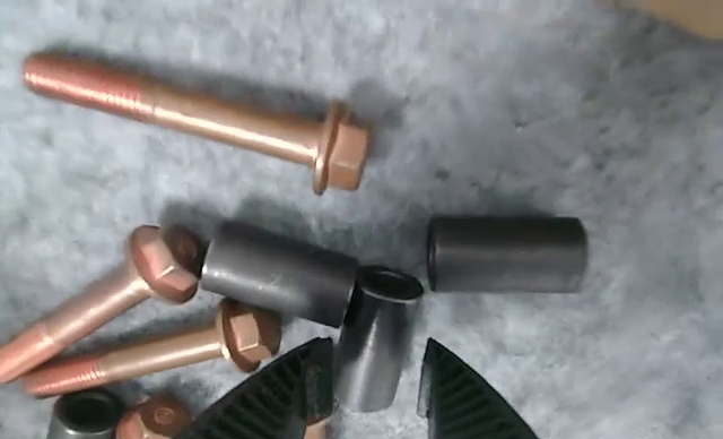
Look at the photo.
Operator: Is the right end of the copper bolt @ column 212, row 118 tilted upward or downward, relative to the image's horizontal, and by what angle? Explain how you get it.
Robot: Ends: right column 365, row 161; left column 24, row 67
Result: Down by 15°
